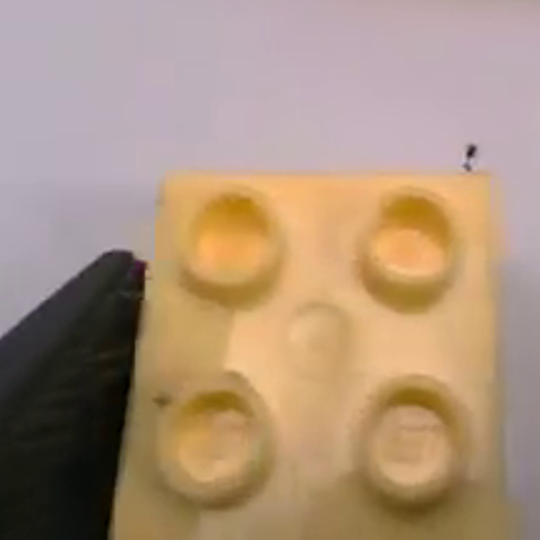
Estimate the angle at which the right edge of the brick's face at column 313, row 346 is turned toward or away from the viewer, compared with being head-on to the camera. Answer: 4° toward
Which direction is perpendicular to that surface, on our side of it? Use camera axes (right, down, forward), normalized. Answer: [-0.10, -0.20, -0.98]
